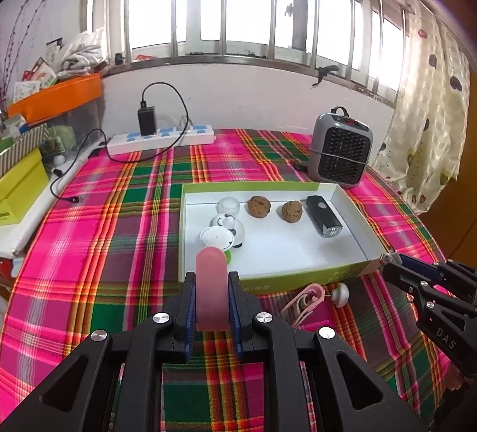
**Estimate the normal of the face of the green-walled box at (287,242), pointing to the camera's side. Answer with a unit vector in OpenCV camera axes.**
(0.10, -0.73, -0.68)

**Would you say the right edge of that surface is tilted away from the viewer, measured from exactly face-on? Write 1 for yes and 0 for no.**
1

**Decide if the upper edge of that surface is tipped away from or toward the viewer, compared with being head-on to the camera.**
away

